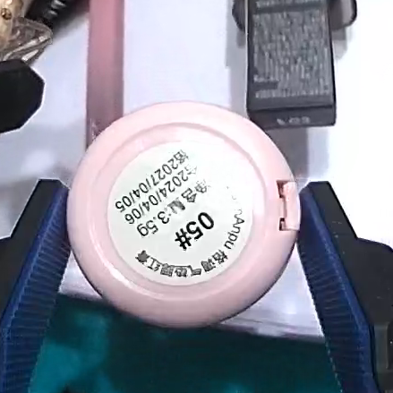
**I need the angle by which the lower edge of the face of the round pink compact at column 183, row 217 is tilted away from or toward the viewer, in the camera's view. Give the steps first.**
Normal (right, down, forward): (-0.09, -0.10, -0.99)
Result: 4° toward

